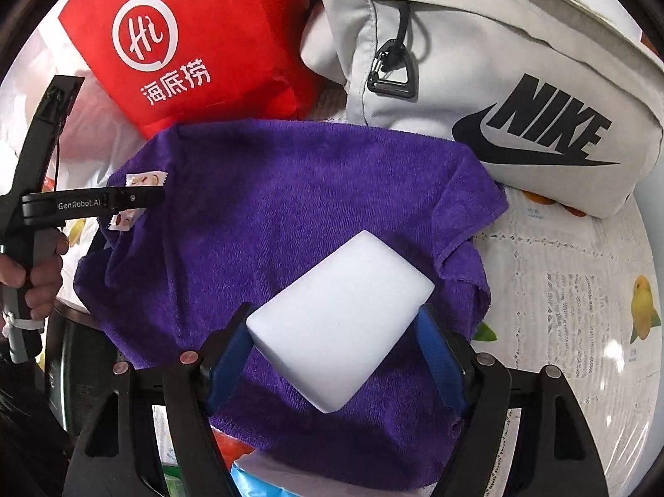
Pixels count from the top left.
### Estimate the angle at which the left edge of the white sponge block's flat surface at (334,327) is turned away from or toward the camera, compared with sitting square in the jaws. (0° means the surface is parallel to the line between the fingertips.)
Toward by 6 deg

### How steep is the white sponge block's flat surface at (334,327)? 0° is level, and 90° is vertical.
16 deg

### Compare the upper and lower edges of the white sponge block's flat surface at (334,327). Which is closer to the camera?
Lower

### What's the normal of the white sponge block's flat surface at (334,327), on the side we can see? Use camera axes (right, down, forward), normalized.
(0.09, -0.57, -0.82)

